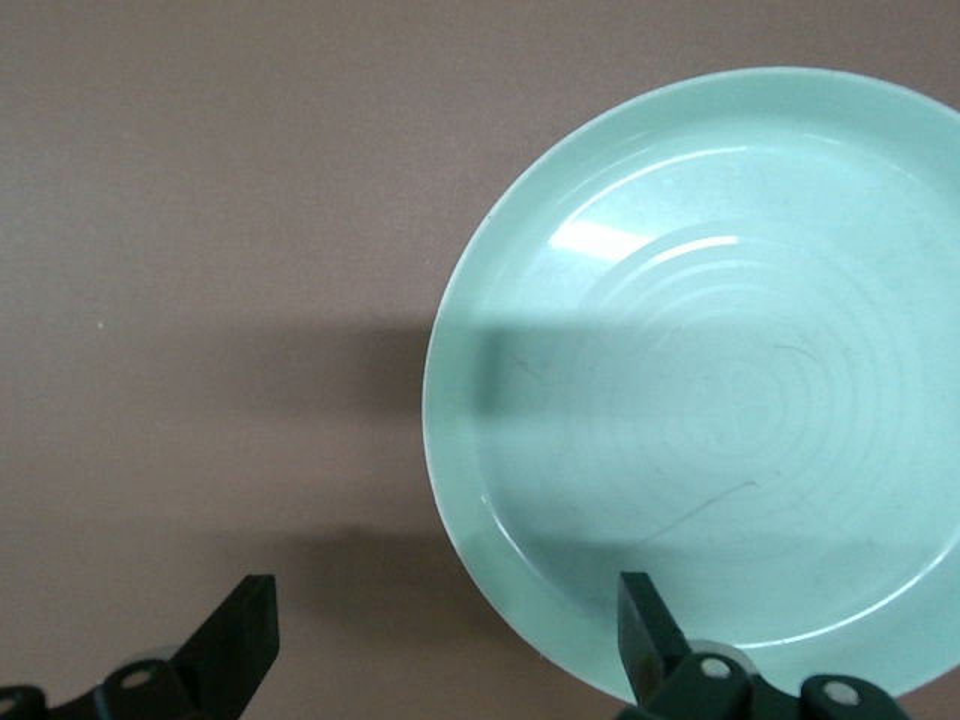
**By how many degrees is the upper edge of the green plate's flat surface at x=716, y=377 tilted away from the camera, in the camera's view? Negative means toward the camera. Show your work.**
Normal (right, down, forward): (-0.10, 0.14, -0.99)
Result: -10

